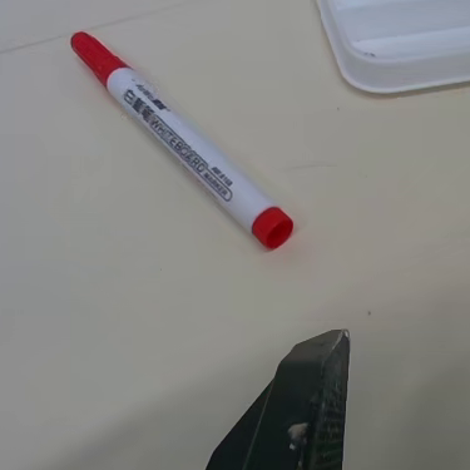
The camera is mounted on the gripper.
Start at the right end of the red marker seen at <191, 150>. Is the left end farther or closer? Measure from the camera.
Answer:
farther
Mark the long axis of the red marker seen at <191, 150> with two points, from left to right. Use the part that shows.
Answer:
<73, 35> and <285, 241>
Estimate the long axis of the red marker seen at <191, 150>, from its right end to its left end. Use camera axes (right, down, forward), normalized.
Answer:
(-0.56, -0.60, 0.57)
